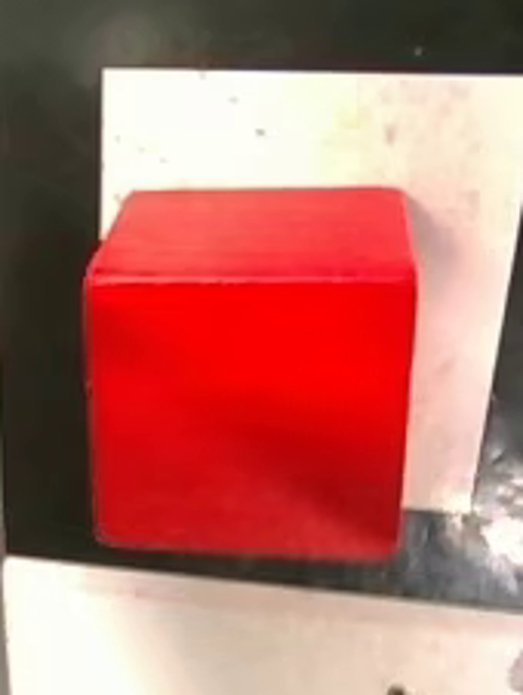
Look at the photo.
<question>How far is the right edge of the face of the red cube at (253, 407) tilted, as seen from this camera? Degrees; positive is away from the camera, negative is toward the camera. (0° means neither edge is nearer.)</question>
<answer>-3</answer>
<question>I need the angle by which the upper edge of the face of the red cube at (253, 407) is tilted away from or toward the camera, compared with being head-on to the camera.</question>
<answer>26° toward the camera.</answer>
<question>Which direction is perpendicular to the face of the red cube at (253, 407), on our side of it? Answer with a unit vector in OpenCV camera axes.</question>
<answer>x=-0.03, y=0.39, z=-0.92</answer>
